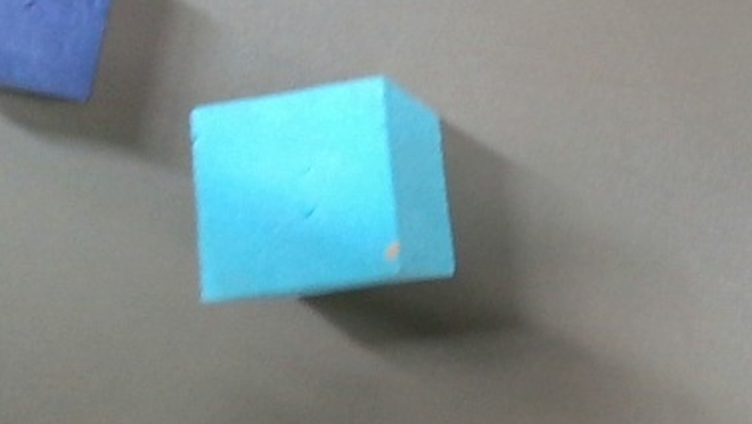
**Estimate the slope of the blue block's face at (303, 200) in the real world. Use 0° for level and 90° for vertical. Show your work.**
Normal (right, down, forward): x=-0.34, y=-0.06, z=-0.94
Up: x=-0.34, y=-0.07, z=-0.94
Result: 1 degree

